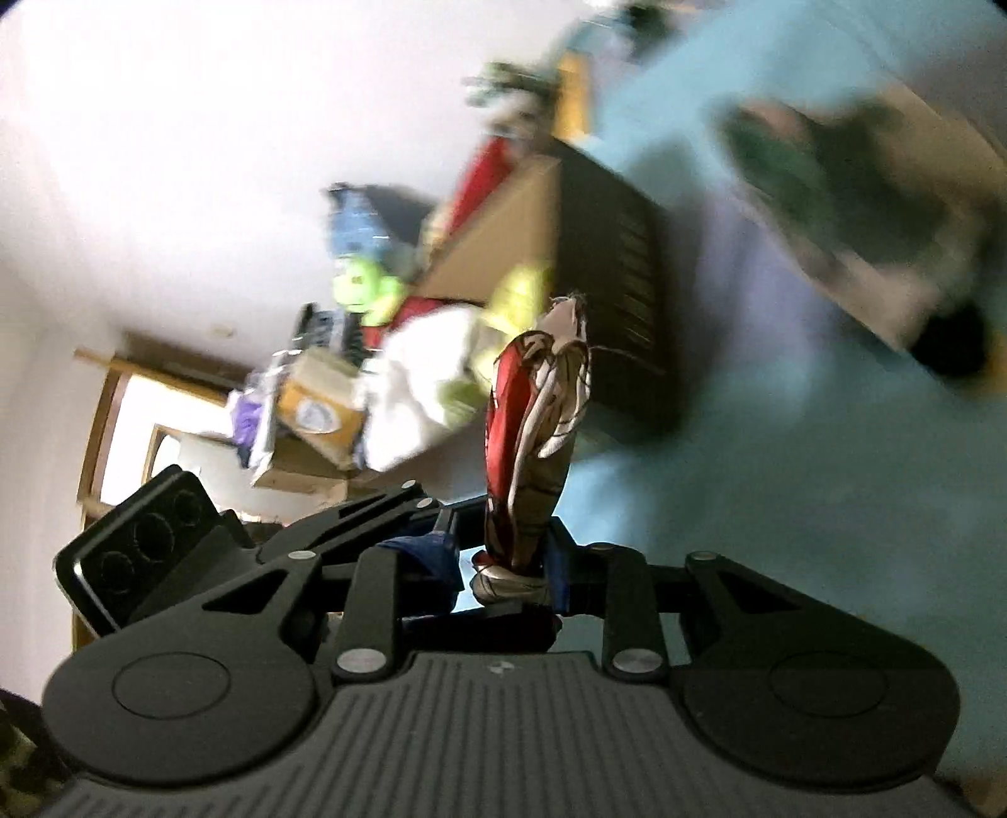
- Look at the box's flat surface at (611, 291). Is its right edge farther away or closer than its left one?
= Farther away.
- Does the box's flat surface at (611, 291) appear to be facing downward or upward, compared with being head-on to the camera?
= Up.
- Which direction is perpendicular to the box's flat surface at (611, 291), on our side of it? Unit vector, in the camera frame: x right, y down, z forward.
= x=0.54, y=-0.26, z=-0.80
